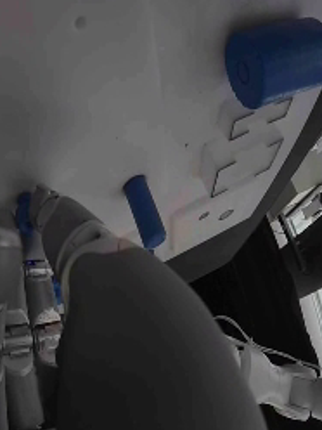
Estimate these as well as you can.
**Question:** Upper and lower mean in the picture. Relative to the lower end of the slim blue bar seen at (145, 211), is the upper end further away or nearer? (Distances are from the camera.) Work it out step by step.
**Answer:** Ends: upper (132, 178); lower (158, 245)
Axis, lower to upper (right, down, forward): [-0.43, -0.85, 0.30]
Result: Further away

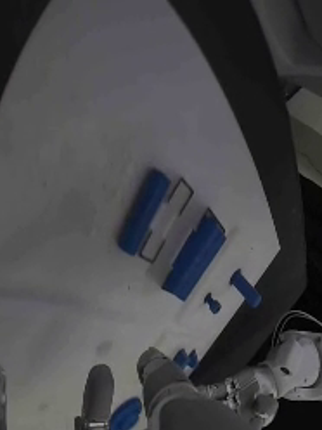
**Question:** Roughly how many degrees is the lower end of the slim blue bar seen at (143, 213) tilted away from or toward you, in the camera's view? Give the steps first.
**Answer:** Ends: lower (126, 252); upper (161, 173)
Axis, upper to lower (right, down, forward): [-0.49, 0.87, 0.05]
Result: Away from me by 4 deg

